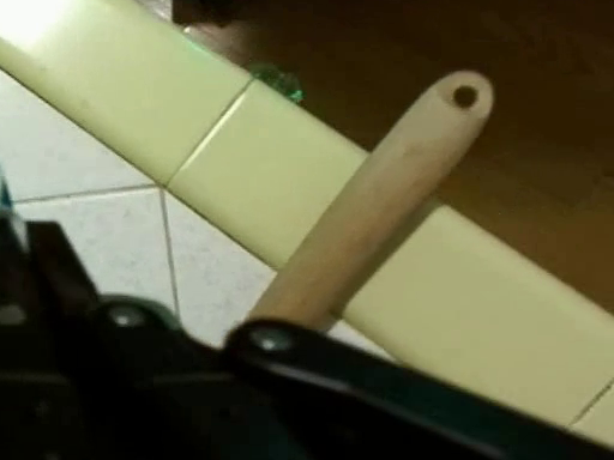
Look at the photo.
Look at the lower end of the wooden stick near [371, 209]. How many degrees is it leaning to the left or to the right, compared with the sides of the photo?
Left by 39°

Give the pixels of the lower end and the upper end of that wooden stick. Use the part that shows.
[272, 331] and [480, 75]

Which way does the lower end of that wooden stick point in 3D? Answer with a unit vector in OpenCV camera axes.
x=-0.58, y=0.82, z=0.01

